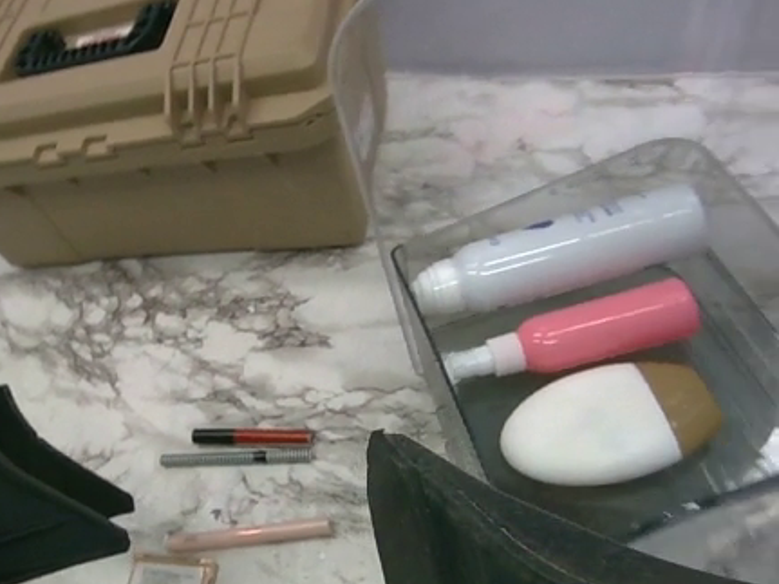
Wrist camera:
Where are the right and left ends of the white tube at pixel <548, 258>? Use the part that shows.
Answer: <705, 215> and <414, 296>
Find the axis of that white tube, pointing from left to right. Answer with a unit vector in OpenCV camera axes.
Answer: [0.96, -0.27, -0.07]
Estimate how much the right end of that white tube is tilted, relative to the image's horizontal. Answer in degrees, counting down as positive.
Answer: -16
